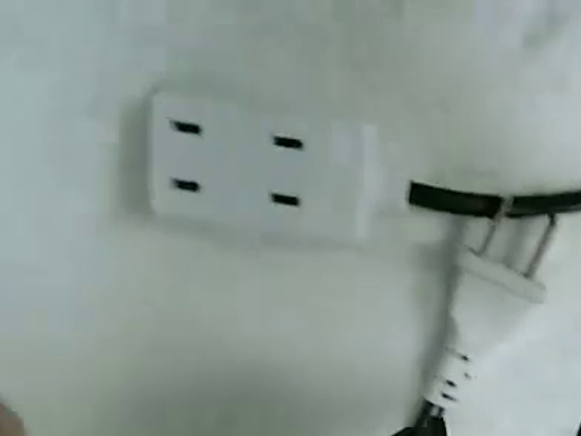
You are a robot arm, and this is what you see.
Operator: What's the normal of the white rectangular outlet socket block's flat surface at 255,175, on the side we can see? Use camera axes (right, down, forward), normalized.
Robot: [-0.26, -0.04, -0.96]
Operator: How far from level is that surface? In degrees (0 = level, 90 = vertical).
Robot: 0 degrees
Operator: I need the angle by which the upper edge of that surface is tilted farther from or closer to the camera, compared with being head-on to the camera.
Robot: Farther by 6 degrees
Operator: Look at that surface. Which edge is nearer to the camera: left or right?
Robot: Right
